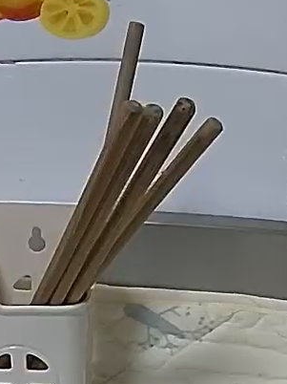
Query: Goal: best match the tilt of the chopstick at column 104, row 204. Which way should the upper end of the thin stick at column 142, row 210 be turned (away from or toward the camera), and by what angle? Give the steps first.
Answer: Ends: upper column 217, row 120; lower column 66, row 300
Axis, lower to upper (right, down, forward): x=0.57, y=-0.70, z=-0.43
Other ends: upper column 153, row 104; lower column 55, row 305
Other axis, lower to upper: x=0.36, y=-0.65, z=-0.67
Result: Turn it 16 deg toward the camera.
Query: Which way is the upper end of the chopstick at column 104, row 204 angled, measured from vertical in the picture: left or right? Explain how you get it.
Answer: Ends: upper column 153, row 104; lower column 55, row 305
Result: Right.
